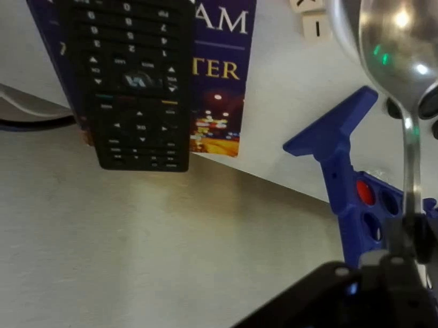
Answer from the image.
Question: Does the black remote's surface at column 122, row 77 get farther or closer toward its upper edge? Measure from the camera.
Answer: Closer.

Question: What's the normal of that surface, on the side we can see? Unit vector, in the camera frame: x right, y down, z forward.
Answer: x=0.00, y=0.82, z=-0.57

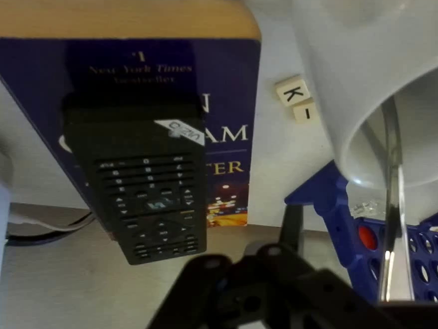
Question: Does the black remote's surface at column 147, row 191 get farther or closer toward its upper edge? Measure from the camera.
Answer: Closer.

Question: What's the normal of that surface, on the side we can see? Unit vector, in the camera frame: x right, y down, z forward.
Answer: x=0.13, y=0.81, z=-0.58

